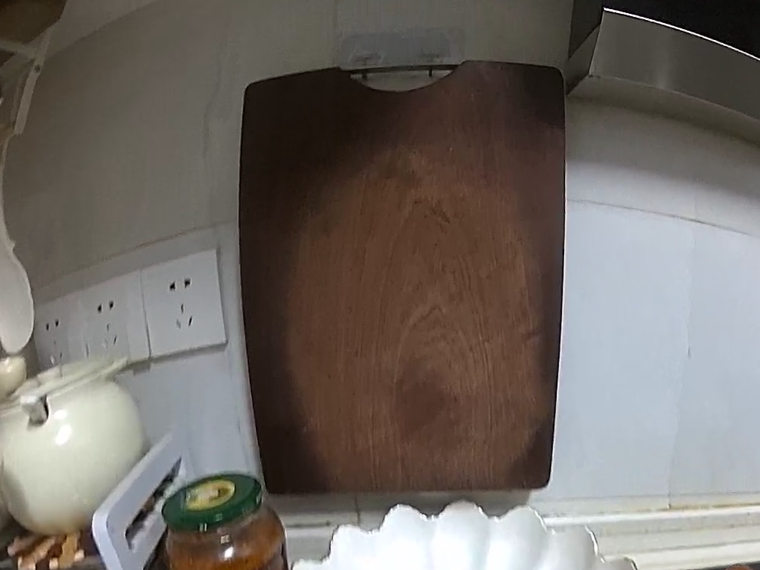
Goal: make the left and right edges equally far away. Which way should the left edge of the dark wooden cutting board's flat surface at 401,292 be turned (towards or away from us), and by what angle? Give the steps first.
Normal (right, down, forward): [-0.11, 0.02, -0.99]
Result: Turn it 4 deg towards us
